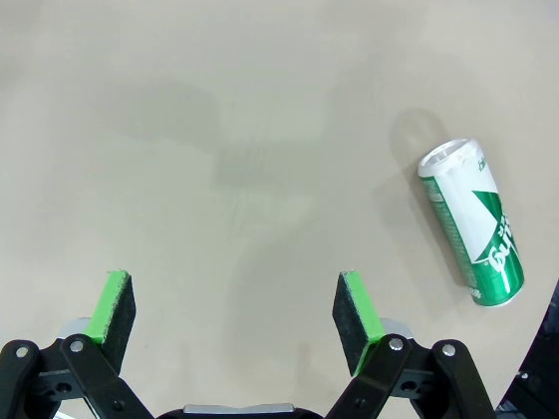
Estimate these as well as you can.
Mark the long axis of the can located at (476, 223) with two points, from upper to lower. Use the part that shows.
(443, 144) and (501, 305)
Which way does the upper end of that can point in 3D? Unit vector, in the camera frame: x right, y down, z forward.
(-0.49, -0.86, -0.16)
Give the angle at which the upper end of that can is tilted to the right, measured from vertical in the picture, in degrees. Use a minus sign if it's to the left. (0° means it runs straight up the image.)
-20
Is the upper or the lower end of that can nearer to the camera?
upper
